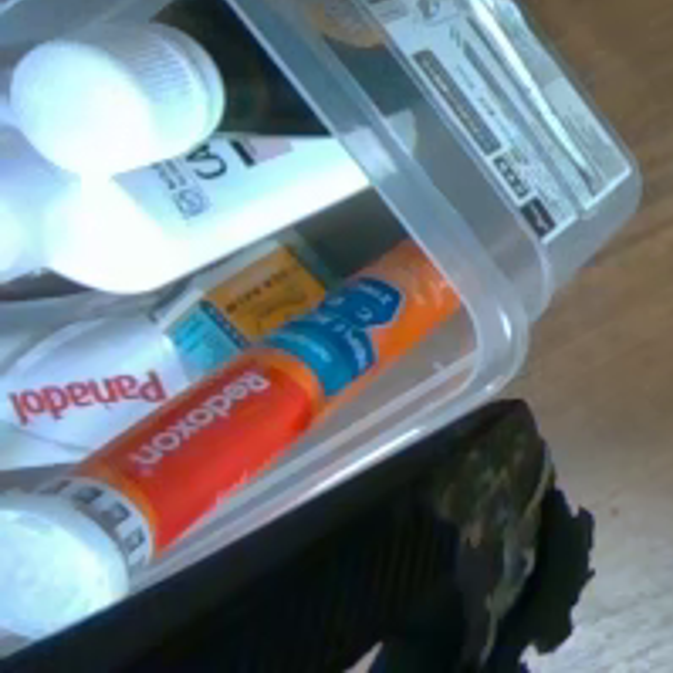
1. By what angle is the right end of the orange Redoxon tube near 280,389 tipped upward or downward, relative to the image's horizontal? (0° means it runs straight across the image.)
up by 37 degrees
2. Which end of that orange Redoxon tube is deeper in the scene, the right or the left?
right
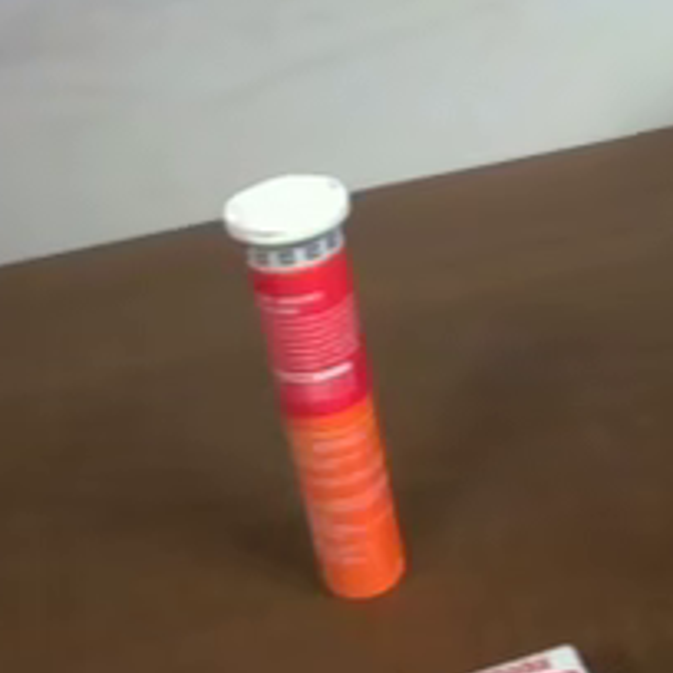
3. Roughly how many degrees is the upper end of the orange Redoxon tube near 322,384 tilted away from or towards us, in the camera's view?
towards by 38 degrees
